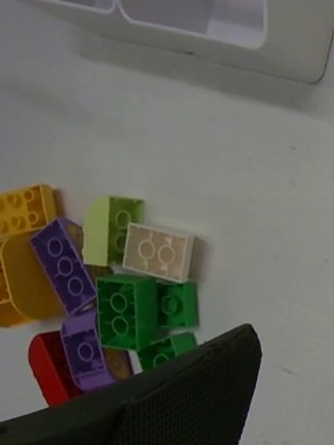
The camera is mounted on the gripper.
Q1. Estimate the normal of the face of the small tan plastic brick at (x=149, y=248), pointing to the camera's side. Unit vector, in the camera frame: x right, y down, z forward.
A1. x=-0.57, y=-0.04, z=-0.82

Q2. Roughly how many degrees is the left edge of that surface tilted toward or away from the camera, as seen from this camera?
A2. 36 deg away from the camera.

